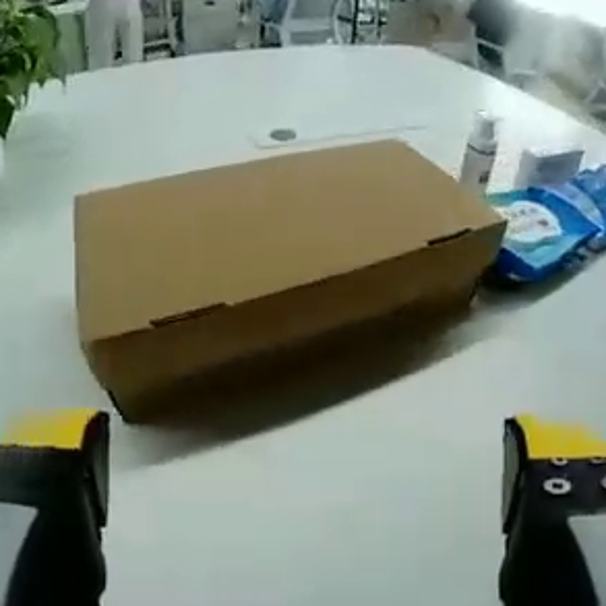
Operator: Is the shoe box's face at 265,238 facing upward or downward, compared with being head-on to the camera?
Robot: Up
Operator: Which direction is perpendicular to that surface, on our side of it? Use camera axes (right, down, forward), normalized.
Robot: (0.04, -0.70, -0.72)
